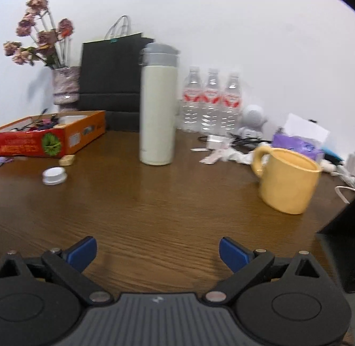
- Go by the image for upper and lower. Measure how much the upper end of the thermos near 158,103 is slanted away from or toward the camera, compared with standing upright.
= 1° toward
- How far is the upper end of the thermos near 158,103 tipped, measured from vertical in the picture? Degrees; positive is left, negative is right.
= -2
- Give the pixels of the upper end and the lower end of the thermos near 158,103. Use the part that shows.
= 160,42 and 157,166
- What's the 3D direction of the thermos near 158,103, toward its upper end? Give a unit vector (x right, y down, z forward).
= x=0.07, y=-0.89, z=-0.45
